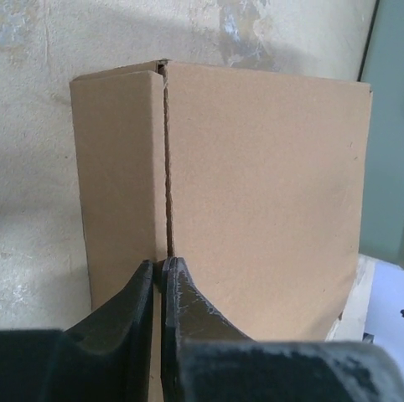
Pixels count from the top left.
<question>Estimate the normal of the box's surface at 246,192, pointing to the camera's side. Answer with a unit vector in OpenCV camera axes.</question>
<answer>(0.77, 0.14, -0.63)</answer>
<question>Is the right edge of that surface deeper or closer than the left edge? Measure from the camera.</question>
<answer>Deeper.</answer>
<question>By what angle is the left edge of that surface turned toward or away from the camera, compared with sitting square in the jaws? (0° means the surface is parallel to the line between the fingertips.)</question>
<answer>Toward by 47 degrees.</answer>
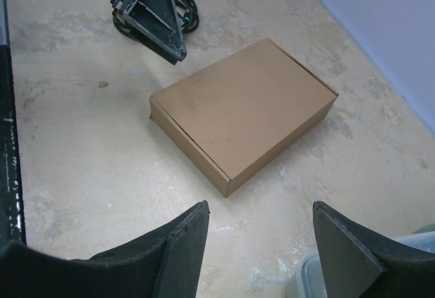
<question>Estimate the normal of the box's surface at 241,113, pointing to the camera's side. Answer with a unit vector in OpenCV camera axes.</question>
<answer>(0.04, -0.51, -0.86)</answer>
